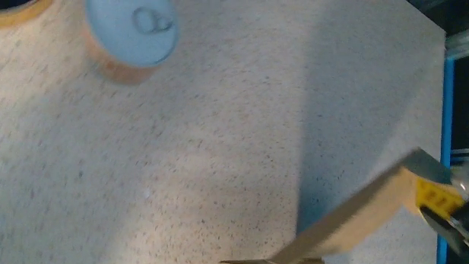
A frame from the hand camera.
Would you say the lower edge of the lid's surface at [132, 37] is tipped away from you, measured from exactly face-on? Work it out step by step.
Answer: Normal (right, down, forward): [0.54, -0.13, -0.83]
Result: no
